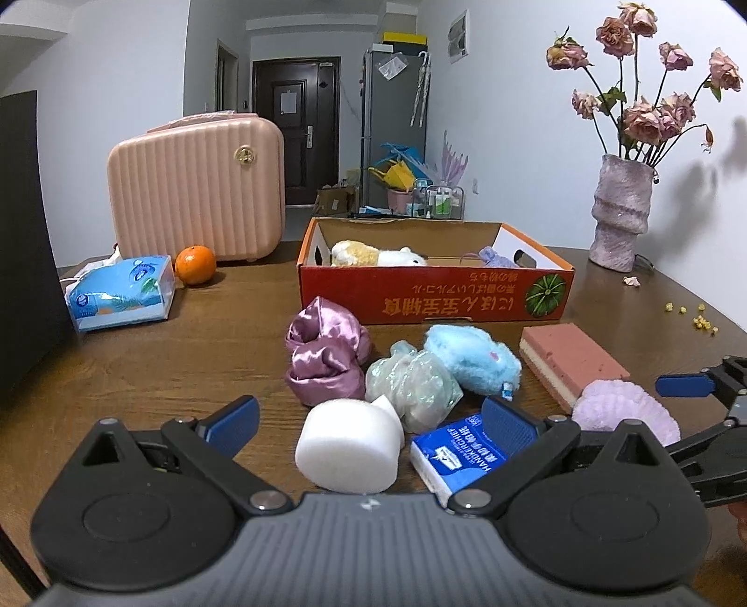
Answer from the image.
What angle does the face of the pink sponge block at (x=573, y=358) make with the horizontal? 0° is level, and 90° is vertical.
1°
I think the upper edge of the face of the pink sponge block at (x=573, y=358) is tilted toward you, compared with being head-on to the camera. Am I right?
Nope
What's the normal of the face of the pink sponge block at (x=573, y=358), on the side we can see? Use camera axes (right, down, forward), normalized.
[0.02, -0.89, -0.46]
